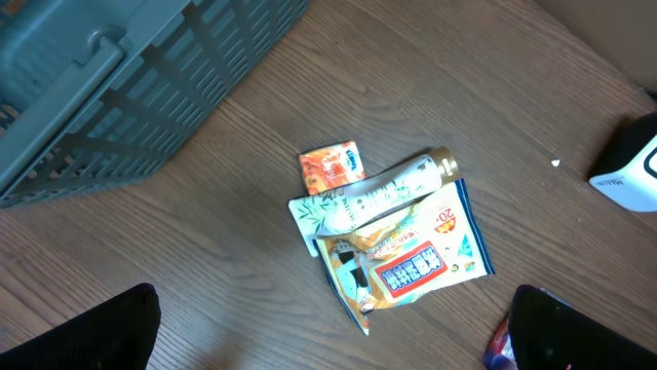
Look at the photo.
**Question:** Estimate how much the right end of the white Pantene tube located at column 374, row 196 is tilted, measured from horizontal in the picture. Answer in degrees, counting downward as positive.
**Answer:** -23

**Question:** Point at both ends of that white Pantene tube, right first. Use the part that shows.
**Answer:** column 455, row 162 and column 297, row 228

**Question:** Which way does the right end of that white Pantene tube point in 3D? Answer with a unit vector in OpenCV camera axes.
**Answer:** [0.92, -0.39, -0.05]

